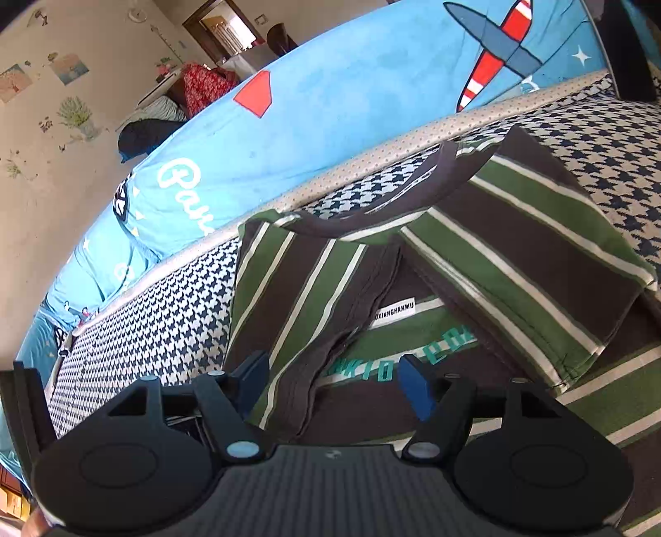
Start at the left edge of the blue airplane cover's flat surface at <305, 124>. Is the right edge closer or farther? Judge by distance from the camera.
closer

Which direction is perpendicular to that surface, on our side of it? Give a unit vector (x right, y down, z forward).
[-0.20, 0.50, -0.84]

